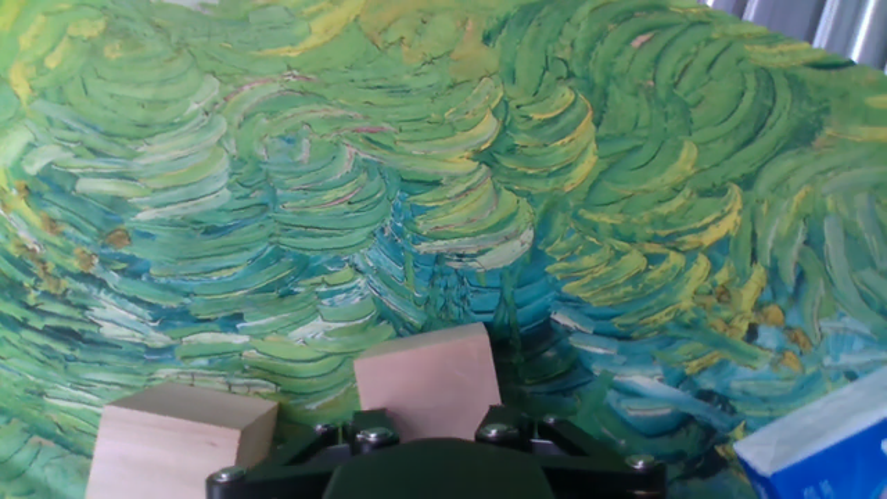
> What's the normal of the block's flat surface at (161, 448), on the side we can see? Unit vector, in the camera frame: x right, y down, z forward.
[-0.06, -0.10, -0.99]
